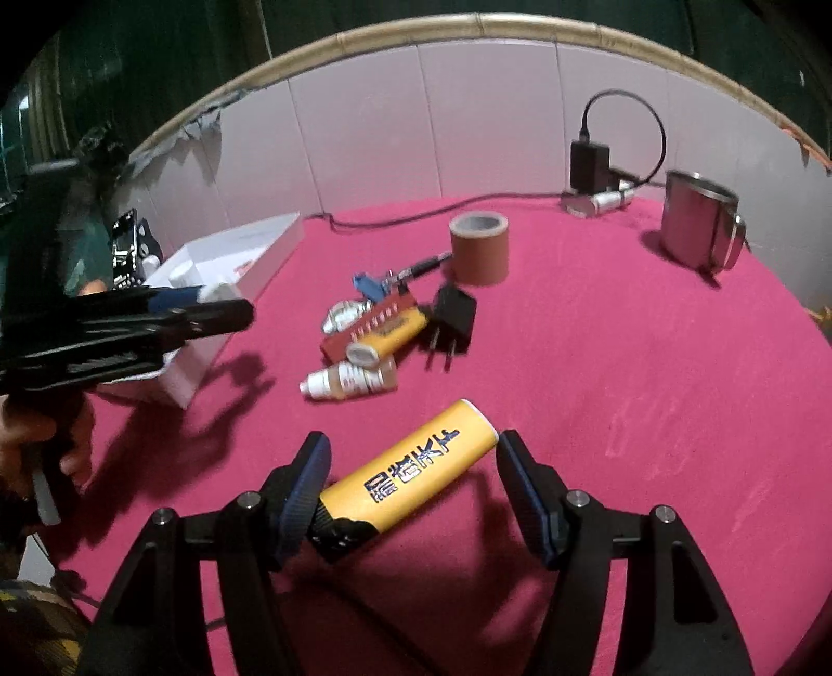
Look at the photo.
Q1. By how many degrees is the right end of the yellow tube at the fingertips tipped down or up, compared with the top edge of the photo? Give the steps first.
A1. Ends: right column 482, row 414; left column 311, row 541
Result: 37° up.

